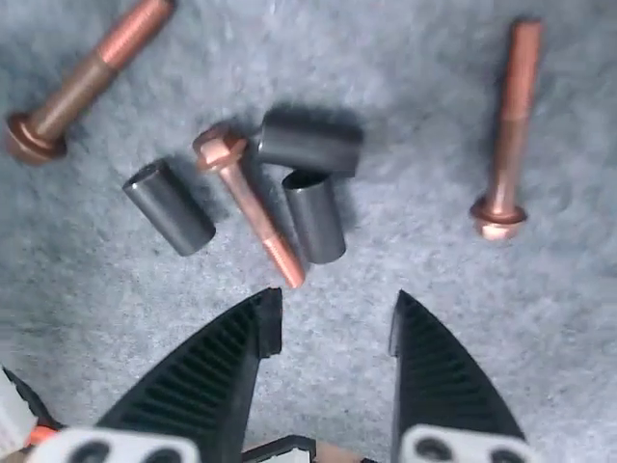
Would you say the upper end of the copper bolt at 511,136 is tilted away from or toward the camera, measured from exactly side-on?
toward
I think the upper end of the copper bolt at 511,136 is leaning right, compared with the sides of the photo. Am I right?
yes
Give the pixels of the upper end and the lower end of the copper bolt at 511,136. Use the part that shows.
530,20 and 493,240
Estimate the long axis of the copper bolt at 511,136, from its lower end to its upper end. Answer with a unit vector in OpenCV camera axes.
[-0.05, -0.89, -0.45]
